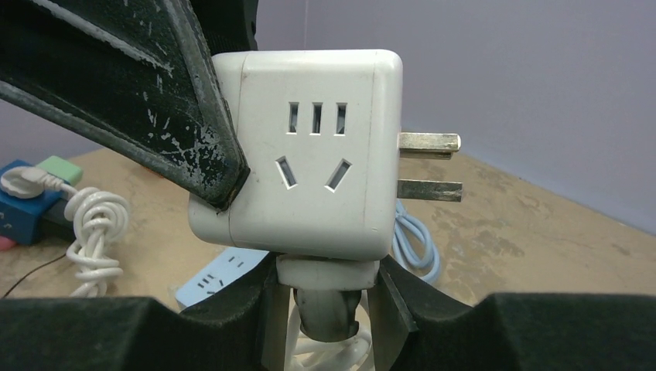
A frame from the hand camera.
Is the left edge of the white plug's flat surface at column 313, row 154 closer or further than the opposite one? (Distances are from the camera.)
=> further
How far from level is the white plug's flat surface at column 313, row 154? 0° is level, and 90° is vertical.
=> 53°
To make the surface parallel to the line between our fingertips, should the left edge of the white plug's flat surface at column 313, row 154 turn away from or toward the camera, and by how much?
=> turn it 11° toward the camera
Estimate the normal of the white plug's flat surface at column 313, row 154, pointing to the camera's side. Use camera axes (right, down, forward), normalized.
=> x=-0.20, y=-0.03, z=-0.98
